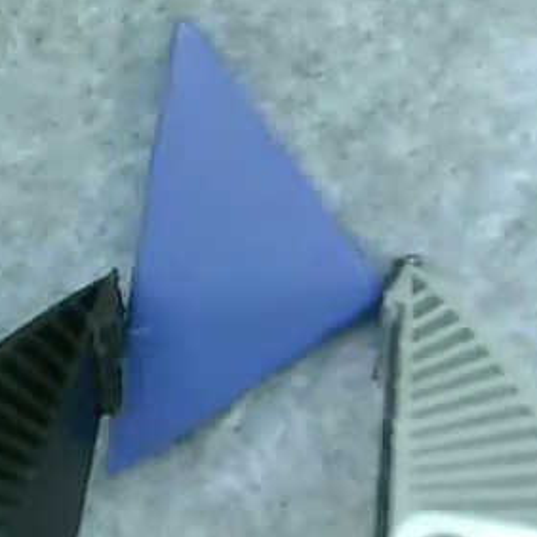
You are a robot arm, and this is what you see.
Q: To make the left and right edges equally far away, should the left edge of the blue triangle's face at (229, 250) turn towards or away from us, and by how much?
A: Turn it 5 degrees towards us.
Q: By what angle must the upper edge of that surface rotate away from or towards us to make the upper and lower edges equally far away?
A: Turn it 7 degrees away from us.
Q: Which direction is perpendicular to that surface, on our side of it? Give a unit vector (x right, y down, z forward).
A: [-0.05, 0.15, -0.99]
